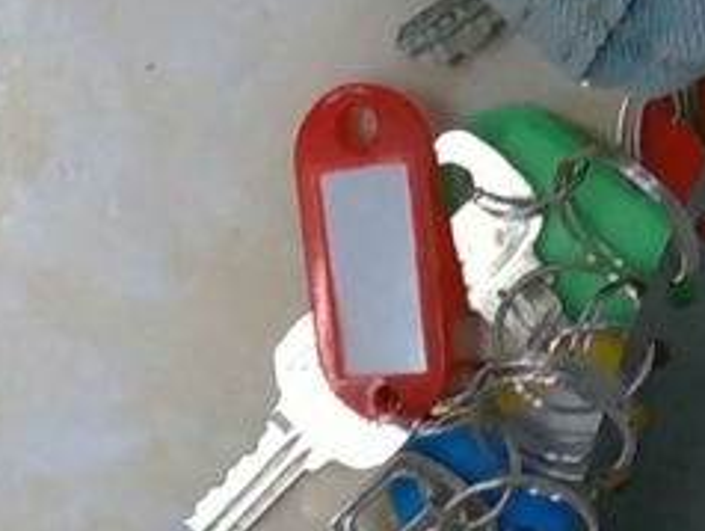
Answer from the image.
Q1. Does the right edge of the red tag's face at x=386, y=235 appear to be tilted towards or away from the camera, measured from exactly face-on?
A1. towards

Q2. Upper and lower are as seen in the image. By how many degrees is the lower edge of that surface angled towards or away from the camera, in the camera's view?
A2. towards by 2°

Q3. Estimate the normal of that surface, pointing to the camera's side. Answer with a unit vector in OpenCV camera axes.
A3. x=-0.43, y=-0.01, z=-0.90

